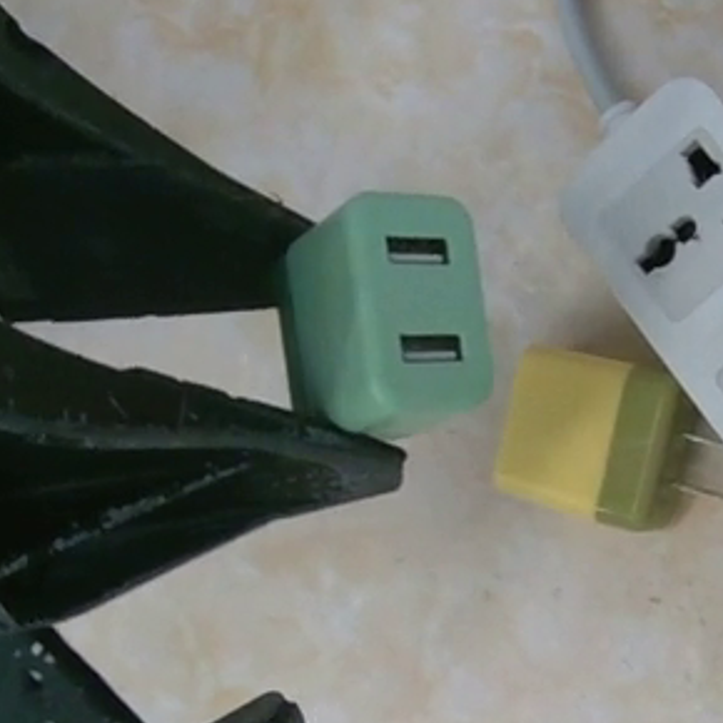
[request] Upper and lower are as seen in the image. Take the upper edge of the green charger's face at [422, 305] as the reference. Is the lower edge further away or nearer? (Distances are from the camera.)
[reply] nearer
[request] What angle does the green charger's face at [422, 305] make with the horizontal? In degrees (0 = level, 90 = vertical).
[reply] 50 degrees
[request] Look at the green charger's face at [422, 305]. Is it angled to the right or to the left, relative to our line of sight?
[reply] to the right
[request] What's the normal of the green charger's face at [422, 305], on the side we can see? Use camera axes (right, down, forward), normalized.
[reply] (0.28, -0.21, -0.94)
